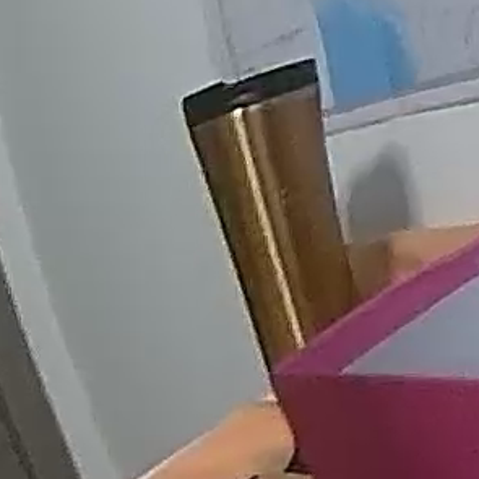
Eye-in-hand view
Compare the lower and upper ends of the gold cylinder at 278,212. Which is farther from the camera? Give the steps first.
Ends: upper 249,73; lower 314,350
Axis, lower to upper (right, down, forward): [-0.30, -0.94, -0.18]
Result: The lower end
